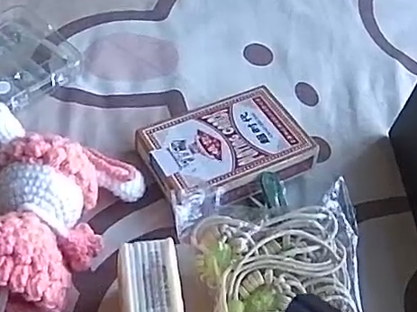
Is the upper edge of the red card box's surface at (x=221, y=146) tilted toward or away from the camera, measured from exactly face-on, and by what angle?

away by 43°

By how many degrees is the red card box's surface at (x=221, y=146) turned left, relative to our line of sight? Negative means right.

-6

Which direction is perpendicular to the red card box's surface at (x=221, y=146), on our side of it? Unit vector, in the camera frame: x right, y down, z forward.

[0.06, -0.66, -0.74]

